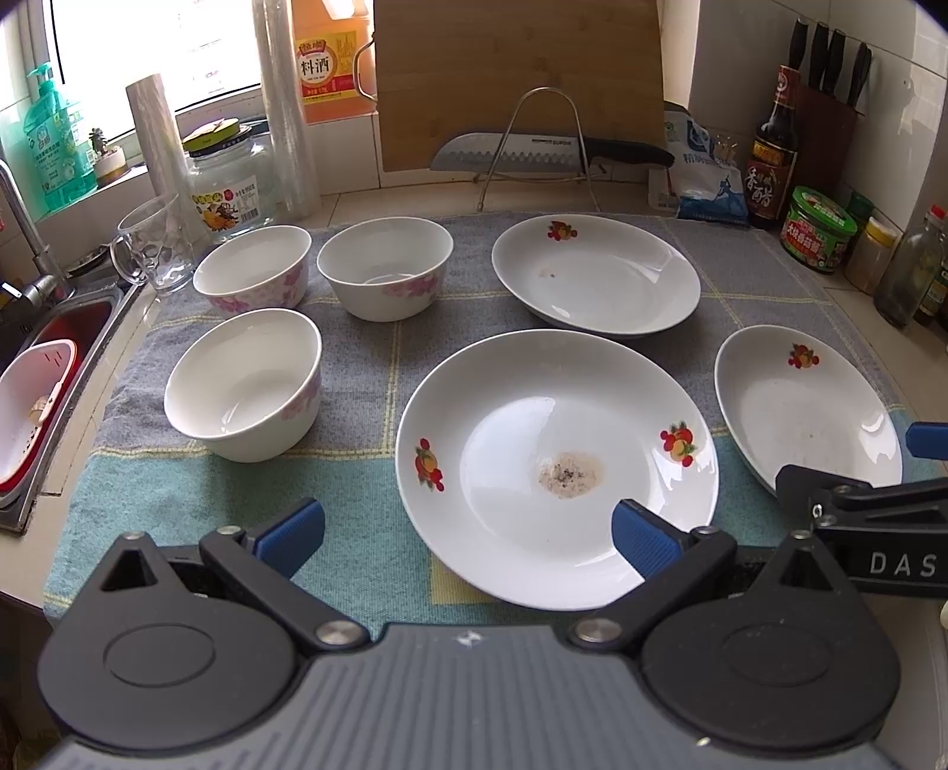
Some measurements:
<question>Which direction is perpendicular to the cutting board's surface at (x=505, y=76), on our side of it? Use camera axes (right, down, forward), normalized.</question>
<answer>[0.15, 0.47, -0.87]</answer>
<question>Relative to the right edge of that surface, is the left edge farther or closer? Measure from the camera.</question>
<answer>closer</answer>
